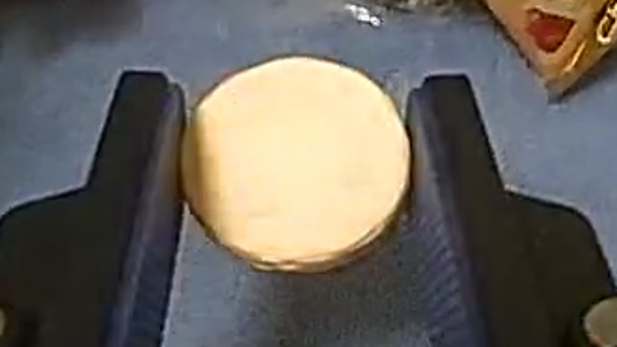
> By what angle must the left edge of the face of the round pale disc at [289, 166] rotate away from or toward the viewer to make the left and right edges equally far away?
turn it toward the viewer by 7°
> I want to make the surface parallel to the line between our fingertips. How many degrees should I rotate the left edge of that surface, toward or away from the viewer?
turn it toward the viewer by 7°
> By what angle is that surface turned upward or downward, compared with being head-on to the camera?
up by 27°
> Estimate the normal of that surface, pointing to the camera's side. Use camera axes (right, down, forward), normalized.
(-0.10, -0.44, -0.89)
